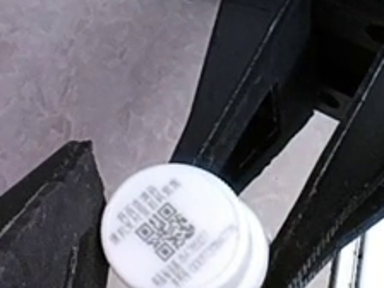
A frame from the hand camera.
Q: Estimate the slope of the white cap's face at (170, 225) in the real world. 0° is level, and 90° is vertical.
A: 18°
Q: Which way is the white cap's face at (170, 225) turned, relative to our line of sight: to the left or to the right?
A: left
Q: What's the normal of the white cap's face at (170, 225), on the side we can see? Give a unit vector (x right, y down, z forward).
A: [-0.21, -0.14, -0.97]
